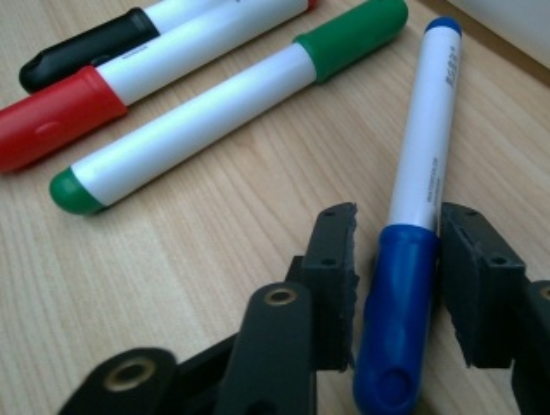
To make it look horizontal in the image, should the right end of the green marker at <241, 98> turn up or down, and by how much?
Turn it down by 30°.
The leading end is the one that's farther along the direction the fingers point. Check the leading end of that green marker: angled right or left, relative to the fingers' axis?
Right.
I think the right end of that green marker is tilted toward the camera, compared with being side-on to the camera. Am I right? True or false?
False.
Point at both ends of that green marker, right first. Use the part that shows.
<405, 5> and <57, 204>
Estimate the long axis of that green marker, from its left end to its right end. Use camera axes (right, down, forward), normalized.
(0.82, -0.57, 0.09)
